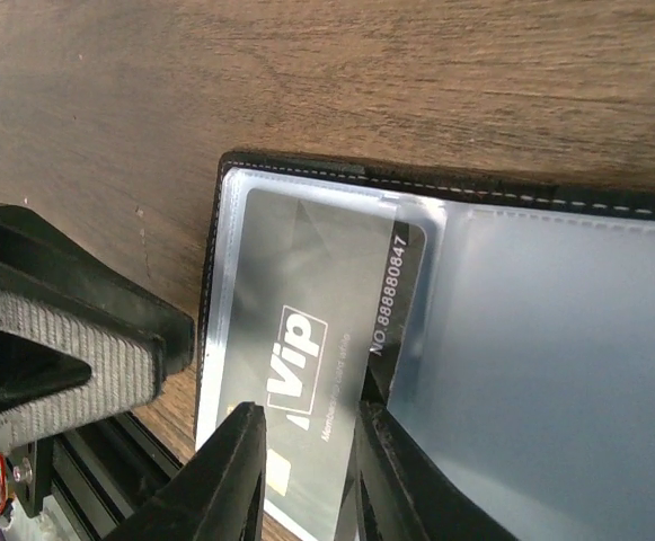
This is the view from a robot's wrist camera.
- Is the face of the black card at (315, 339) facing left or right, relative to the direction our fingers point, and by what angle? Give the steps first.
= Normal (right, down, forward): [-0.61, 0.07, -0.79]
Fingers: [-0.04, -0.42, 0.91]
Result: 42° left
